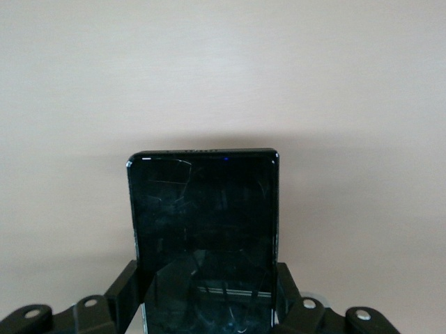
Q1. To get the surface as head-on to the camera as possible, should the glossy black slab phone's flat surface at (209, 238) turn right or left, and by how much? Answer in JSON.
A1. {"turn": "right", "degrees": 7}

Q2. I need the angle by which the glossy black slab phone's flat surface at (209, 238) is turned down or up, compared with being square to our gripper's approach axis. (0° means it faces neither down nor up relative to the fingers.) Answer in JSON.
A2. {"direction": "down", "degrees": 5}

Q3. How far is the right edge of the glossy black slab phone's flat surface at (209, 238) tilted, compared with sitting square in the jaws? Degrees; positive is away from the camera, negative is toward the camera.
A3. -3

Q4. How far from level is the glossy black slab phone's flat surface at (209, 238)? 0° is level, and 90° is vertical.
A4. 5 degrees

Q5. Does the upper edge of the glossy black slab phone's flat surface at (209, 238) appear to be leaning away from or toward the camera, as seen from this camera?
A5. Toward

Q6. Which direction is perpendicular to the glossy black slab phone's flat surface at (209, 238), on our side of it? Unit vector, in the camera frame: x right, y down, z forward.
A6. (-0.06, 0.16, -0.98)

